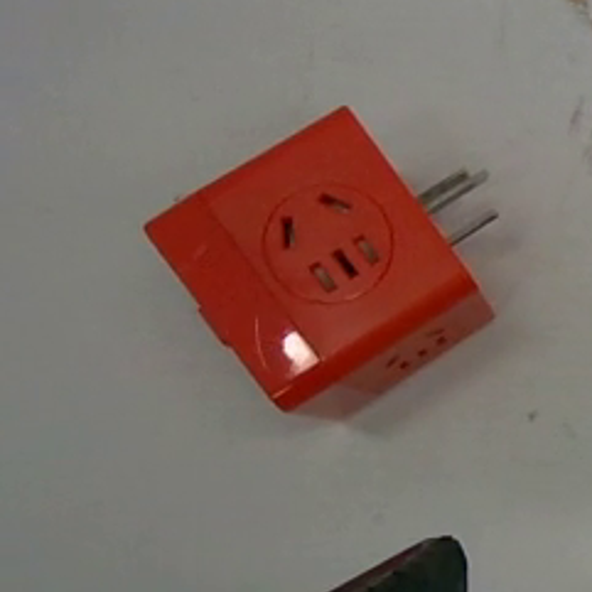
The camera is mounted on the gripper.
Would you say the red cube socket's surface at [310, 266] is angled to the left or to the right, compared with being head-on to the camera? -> to the left
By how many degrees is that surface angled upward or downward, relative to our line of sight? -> upward by 11°
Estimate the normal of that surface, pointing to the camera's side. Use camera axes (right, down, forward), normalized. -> (-0.26, -0.16, -0.95)
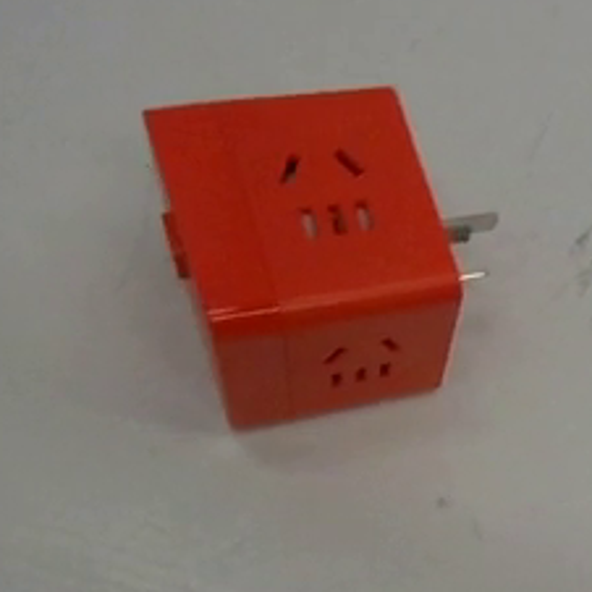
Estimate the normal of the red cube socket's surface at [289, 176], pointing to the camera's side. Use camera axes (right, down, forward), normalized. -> (-0.02, -0.47, -0.88)
